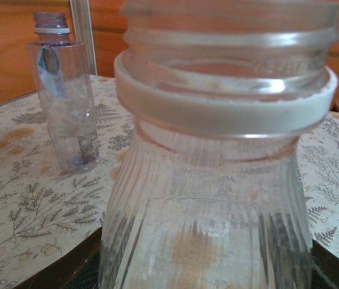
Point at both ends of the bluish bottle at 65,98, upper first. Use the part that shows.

46,12 and 81,172

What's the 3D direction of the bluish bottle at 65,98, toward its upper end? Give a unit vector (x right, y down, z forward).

[-0.01, -0.89, -0.46]

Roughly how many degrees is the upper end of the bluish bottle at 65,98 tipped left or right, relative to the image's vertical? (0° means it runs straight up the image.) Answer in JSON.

{"direction": "left", "degrees": 12}

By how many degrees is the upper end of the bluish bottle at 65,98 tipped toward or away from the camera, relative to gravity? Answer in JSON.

{"direction": "away", "degrees": 4}

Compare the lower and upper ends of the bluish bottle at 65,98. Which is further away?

The lower end

